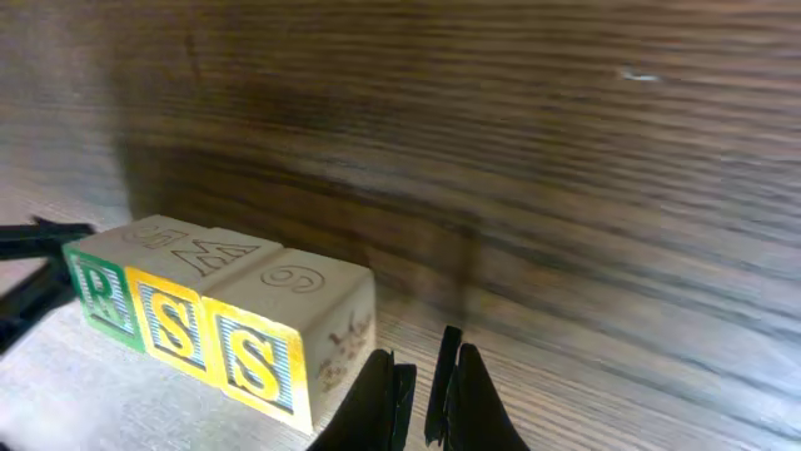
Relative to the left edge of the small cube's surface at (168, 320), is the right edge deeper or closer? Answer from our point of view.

Closer.

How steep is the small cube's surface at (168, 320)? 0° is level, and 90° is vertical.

1 deg.

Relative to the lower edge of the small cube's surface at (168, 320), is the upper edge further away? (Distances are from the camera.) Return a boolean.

False

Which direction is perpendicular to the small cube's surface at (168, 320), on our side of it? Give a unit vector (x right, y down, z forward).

[-0.44, 0.31, -0.84]

